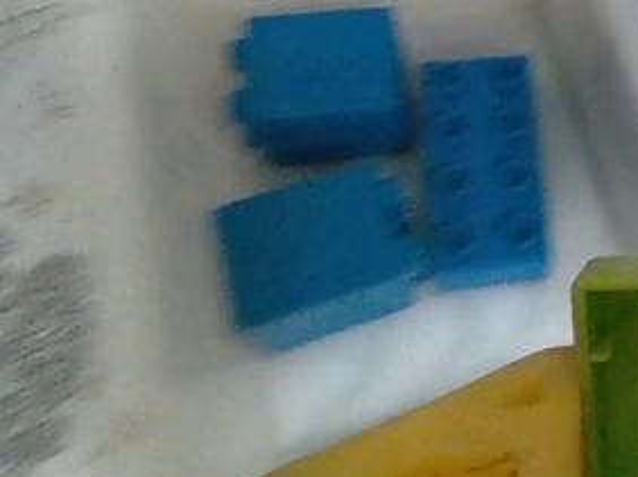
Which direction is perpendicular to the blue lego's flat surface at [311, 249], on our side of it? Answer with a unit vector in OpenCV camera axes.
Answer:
x=-0.17, y=-0.25, z=-0.95
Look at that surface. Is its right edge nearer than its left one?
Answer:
Yes
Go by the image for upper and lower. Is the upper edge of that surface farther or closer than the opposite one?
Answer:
Farther
